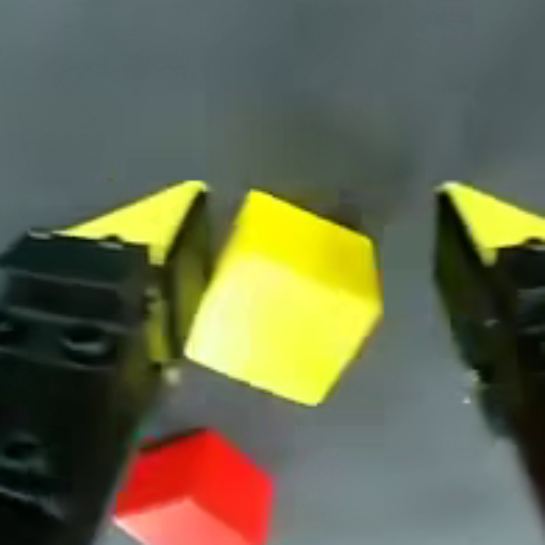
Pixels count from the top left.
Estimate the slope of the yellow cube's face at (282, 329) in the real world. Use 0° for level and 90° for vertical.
4 degrees

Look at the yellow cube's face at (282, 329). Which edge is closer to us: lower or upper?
upper

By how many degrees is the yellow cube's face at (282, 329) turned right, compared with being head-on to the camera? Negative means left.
-2

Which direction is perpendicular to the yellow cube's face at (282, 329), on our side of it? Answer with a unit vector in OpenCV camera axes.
x=-0.05, y=0.45, z=-0.89

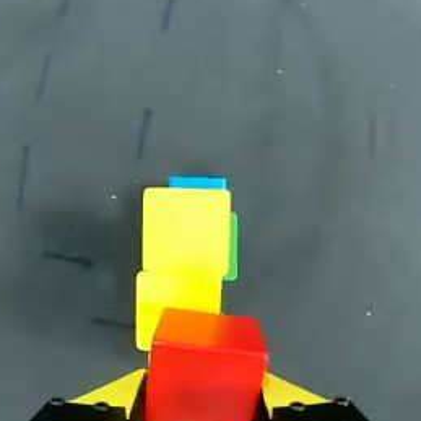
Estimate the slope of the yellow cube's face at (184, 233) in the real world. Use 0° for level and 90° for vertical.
2 degrees

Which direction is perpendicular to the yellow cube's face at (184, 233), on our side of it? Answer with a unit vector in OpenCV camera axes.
x=-0.01, y=-0.02, z=-1.00

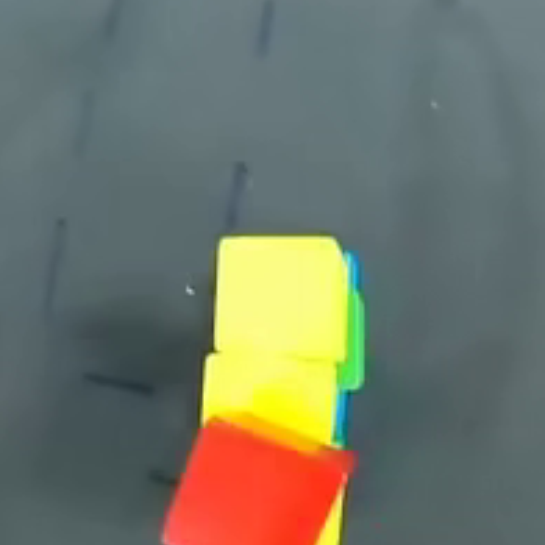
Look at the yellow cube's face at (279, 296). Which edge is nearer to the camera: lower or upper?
lower

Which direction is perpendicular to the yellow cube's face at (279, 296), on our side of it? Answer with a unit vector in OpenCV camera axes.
x=-0.16, y=-0.20, z=-0.97

